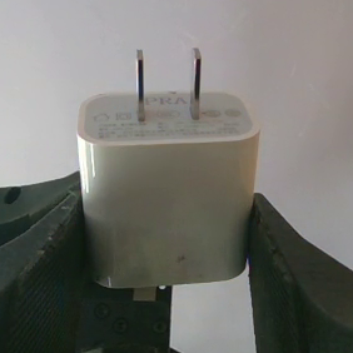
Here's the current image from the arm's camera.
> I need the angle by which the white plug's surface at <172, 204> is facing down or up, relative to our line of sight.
down by 33 degrees
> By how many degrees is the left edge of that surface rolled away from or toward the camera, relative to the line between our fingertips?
toward by 5 degrees
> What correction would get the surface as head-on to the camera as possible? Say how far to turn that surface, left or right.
turn it left by 4 degrees
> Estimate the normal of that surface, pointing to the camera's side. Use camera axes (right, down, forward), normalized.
[0.07, 0.50, -0.86]
